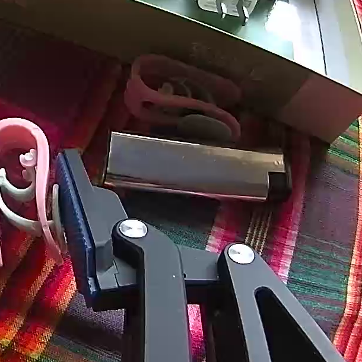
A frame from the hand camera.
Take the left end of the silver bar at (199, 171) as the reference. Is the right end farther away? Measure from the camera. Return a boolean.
True

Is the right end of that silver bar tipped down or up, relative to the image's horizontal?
Down

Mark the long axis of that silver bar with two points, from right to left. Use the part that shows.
(291, 183) and (107, 155)

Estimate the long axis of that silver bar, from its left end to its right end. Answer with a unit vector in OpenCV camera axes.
(0.94, 0.17, 0.28)

